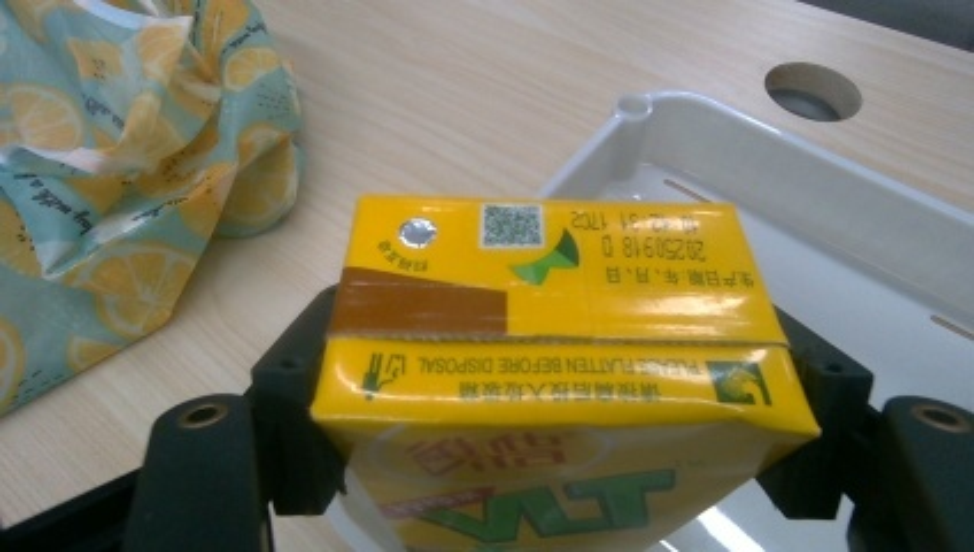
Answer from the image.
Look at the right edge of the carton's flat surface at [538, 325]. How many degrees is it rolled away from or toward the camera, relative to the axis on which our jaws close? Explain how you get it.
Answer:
Normal (right, down, forward): [0.01, -0.54, -0.84]
Line between the fingertips: [1.00, 0.01, 0.01]
Result: 0 deg
